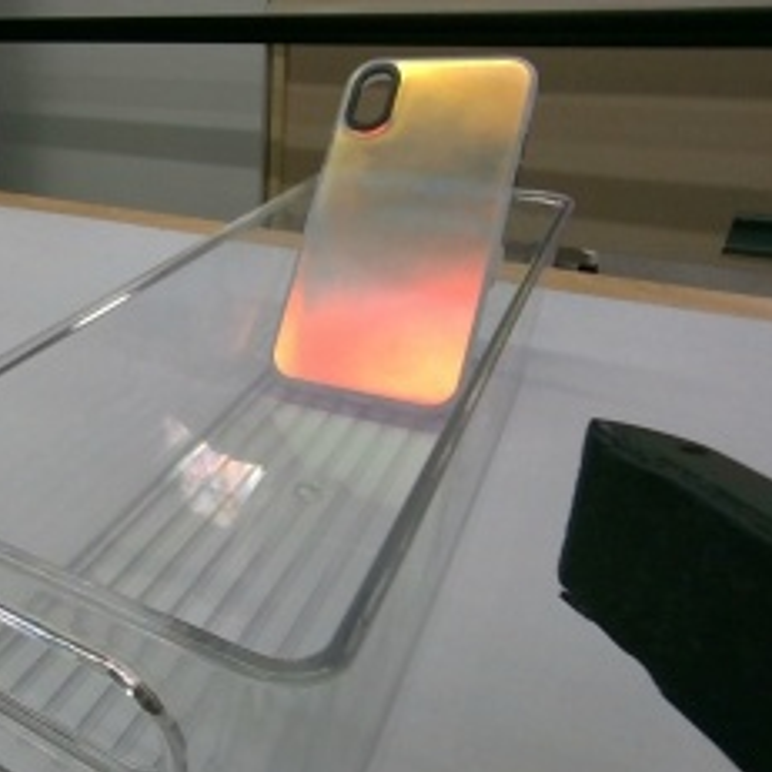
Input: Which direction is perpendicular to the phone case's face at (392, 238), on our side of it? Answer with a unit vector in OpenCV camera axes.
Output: x=-0.08, y=-0.24, z=-0.97
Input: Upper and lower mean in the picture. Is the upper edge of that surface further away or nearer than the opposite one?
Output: further away
